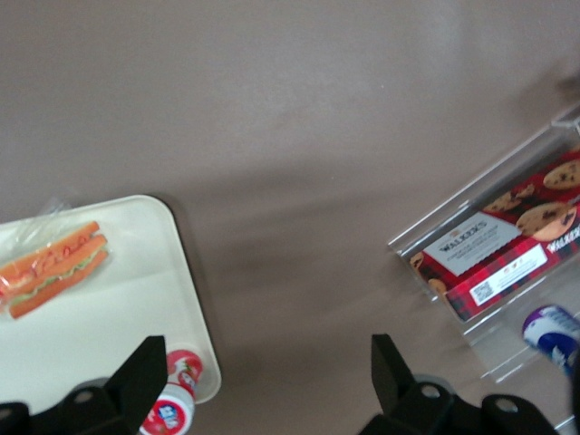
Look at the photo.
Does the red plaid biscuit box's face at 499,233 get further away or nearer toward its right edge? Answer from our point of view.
Nearer
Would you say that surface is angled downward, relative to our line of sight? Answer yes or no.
No
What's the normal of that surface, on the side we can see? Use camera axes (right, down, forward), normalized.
[-0.57, -0.78, -0.25]
